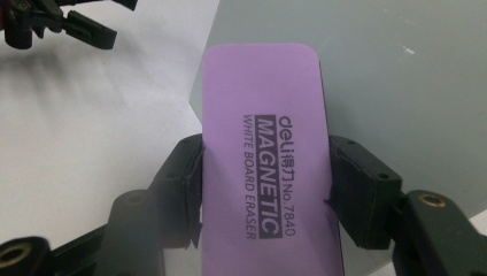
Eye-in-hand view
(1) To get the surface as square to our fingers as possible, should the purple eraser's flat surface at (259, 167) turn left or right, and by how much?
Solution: turn it right by 1°
